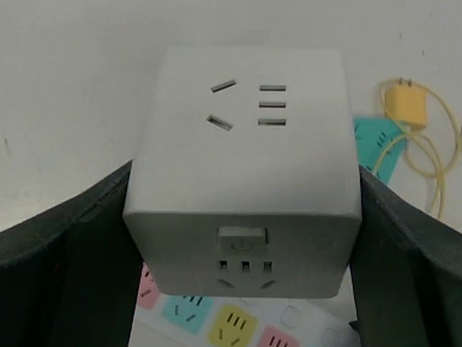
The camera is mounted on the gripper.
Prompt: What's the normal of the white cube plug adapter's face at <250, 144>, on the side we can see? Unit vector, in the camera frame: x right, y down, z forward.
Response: x=-0.05, y=-0.50, z=-0.86

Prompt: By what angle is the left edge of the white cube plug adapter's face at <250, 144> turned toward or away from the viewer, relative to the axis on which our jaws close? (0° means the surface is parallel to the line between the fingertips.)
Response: toward the viewer by 1°

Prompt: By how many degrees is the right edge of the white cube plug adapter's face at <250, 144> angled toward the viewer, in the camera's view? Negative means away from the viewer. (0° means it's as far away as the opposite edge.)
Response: 1

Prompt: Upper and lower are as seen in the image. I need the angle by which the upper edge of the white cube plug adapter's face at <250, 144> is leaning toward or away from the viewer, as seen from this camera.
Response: away from the viewer by 34°

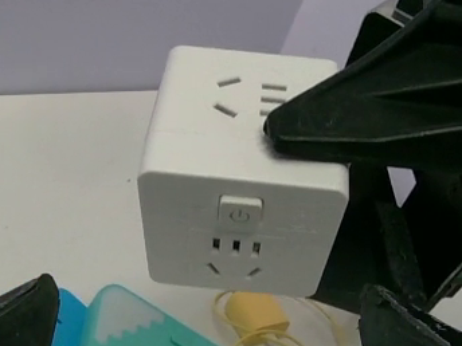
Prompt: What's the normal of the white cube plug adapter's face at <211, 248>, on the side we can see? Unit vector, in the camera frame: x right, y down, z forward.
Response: x=-0.10, y=0.70, z=-0.71

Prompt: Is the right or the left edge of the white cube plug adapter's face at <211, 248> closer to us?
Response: the right edge

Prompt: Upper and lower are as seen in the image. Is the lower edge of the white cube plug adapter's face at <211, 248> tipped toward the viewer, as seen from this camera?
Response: nope

